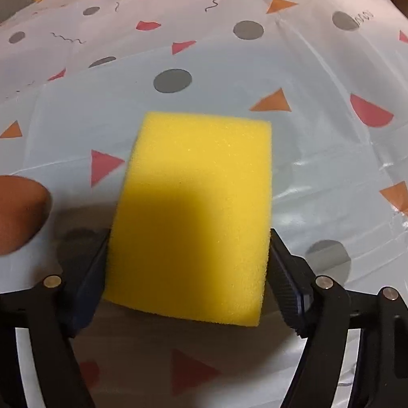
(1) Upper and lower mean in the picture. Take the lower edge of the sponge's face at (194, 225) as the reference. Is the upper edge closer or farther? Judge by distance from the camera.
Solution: Farther.
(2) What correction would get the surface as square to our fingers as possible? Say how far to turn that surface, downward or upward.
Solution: Turn it 37 degrees down.
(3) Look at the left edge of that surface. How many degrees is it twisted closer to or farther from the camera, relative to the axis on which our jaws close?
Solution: 3 degrees farther.
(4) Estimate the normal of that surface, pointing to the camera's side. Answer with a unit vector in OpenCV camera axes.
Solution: x=0.01, y=-0.24, z=-0.97
